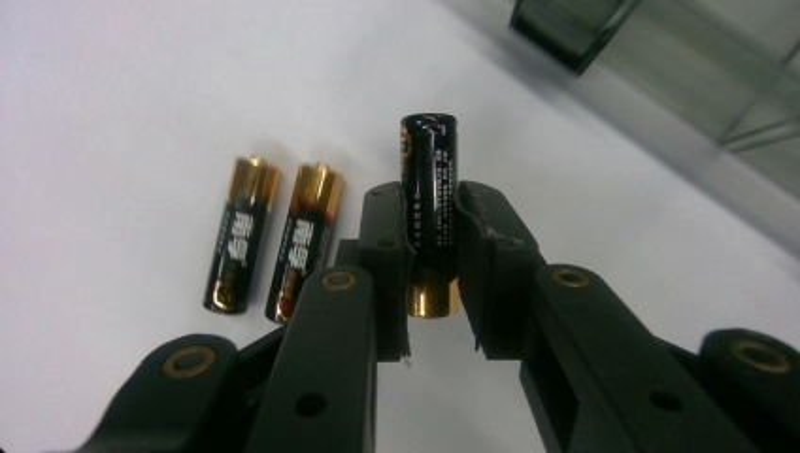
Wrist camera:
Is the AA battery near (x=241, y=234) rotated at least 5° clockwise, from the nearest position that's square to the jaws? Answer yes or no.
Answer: yes
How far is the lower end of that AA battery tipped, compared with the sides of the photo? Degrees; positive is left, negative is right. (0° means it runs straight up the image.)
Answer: 14
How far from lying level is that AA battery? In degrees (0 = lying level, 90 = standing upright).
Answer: 2°
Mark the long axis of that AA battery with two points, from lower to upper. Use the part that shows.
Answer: (x=221, y=312) and (x=260, y=158)
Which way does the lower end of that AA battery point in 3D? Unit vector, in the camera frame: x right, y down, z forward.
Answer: x=-0.25, y=0.97, z=0.00
